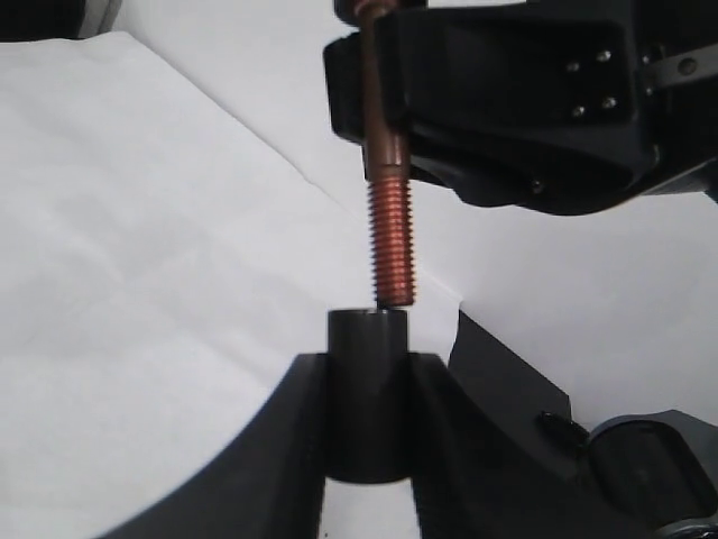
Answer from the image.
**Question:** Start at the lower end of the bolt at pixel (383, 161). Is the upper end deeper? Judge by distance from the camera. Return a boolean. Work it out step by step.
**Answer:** Ends: upper (361, 1); lower (403, 308)
Axis, lower to upper (right, down, forward): x=-0.12, y=-0.98, z=0.19
Result: true

